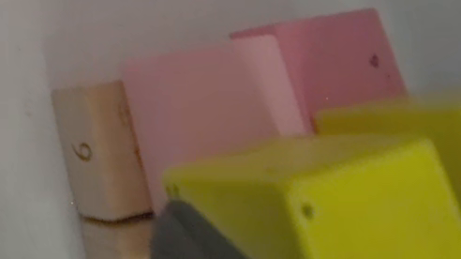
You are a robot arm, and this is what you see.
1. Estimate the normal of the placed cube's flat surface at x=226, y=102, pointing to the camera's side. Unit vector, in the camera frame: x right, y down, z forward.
(0.61, -0.06, -0.79)
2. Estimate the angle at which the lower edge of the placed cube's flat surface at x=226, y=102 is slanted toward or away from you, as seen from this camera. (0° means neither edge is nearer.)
toward by 6 deg
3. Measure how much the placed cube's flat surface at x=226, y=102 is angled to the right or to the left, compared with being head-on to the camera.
right by 38 deg
